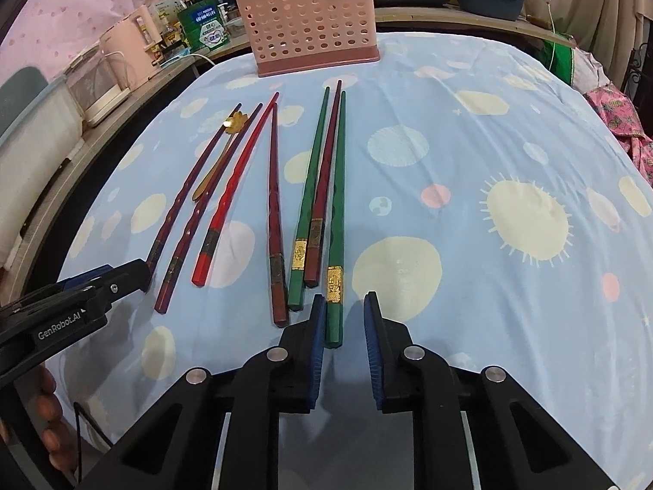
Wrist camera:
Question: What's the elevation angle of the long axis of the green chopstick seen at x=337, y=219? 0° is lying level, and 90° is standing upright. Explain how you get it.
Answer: Ends: upper x=343, y=91; lower x=333, y=348
Axis, lower to upper (right, down, forward): (0.05, -0.84, 0.54)
Up: (-0.20, -0.53, -0.82)
Result: 0 degrees

